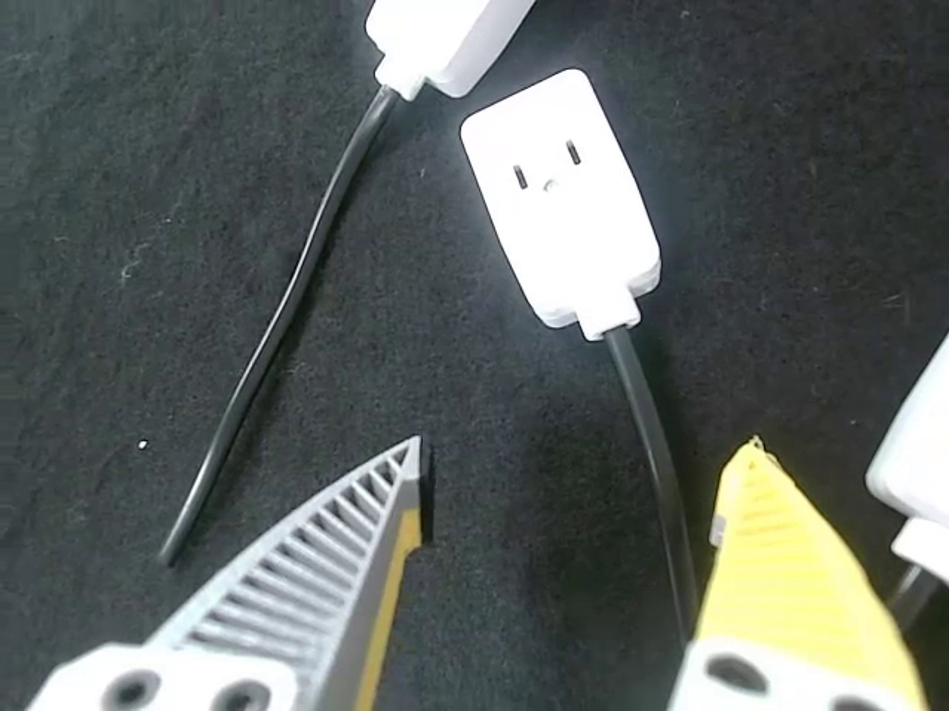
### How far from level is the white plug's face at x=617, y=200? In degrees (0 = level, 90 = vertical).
1 degree.

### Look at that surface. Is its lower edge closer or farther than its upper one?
Closer.

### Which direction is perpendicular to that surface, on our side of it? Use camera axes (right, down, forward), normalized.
[-0.29, -0.19, -0.94]

